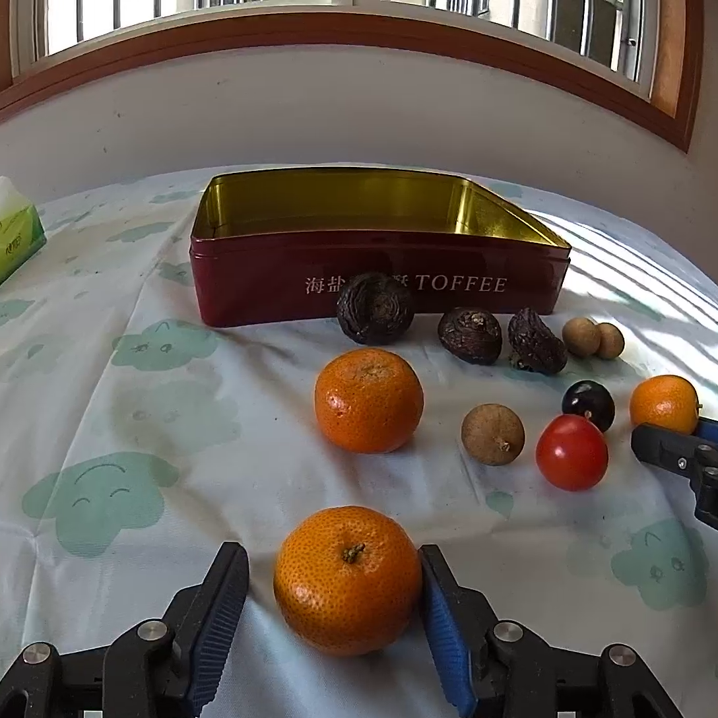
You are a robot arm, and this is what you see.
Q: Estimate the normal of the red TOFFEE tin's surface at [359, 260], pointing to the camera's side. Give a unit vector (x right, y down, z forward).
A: [0.22, 0.60, -0.77]
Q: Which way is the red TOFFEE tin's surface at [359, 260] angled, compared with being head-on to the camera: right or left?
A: right
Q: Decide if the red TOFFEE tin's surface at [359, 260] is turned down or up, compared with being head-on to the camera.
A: down
